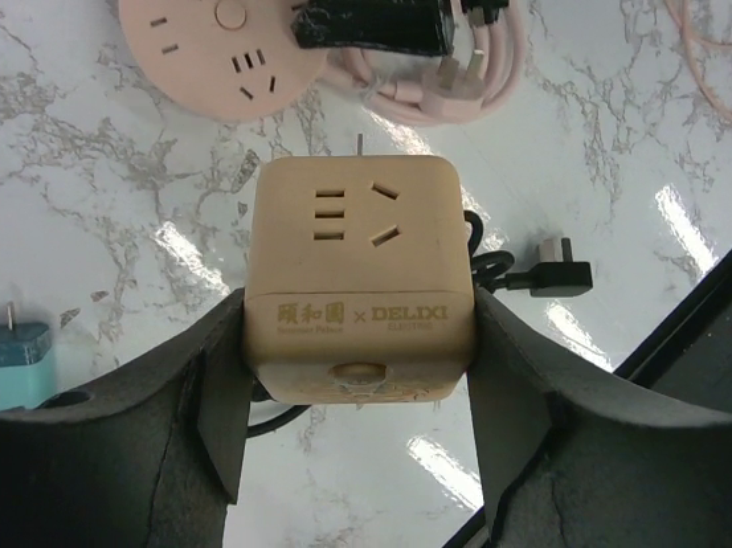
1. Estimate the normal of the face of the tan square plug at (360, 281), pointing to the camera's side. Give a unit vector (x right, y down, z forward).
[-0.03, -0.43, -0.90]
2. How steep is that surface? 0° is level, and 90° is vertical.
45 deg.
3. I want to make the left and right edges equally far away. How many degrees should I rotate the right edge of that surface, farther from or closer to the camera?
Turn it 2 deg farther from the camera.
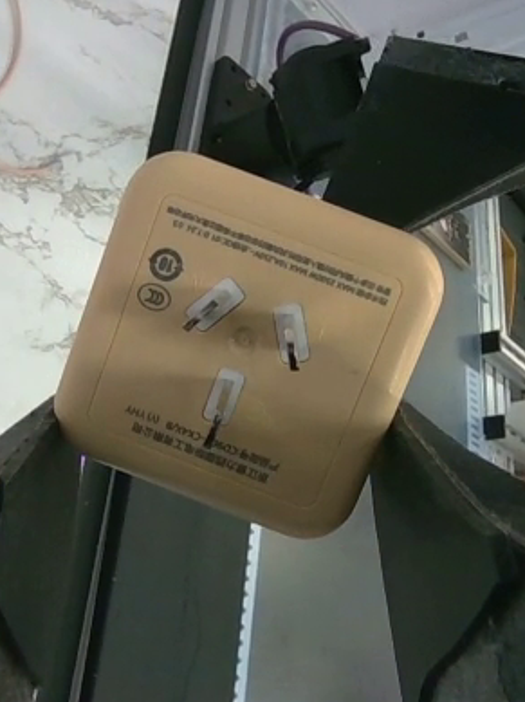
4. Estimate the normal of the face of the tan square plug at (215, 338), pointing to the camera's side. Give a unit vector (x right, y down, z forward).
[-0.02, 0.14, -0.99]
